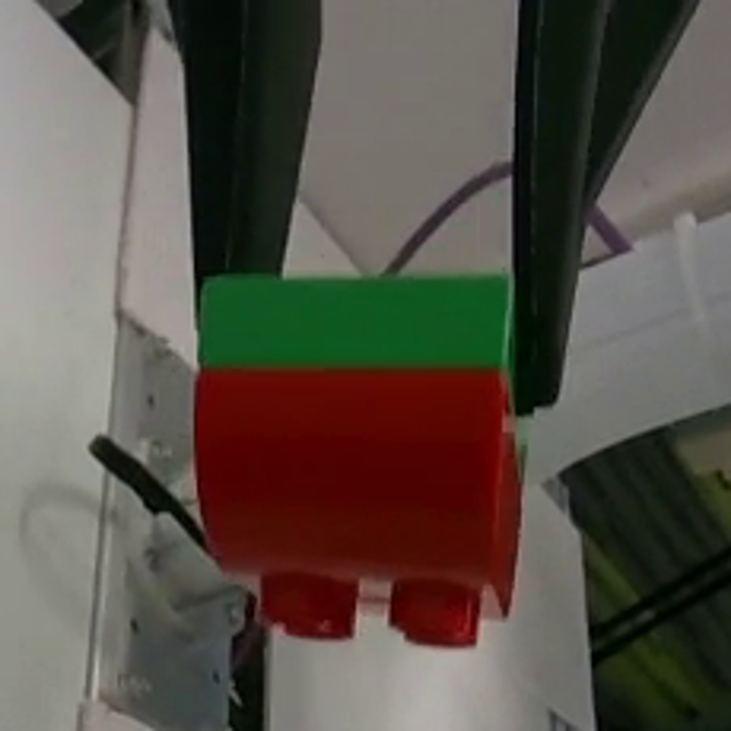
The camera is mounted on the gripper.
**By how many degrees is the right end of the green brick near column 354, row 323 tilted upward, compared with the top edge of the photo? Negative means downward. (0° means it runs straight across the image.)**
-1

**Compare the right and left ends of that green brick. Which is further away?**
left

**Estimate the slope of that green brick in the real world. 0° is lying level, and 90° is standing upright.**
62 degrees

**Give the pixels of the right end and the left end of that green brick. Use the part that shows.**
column 510, row 325 and column 201, row 322

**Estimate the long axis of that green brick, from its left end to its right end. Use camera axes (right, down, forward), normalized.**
x=0.99, y=0.04, z=-0.14

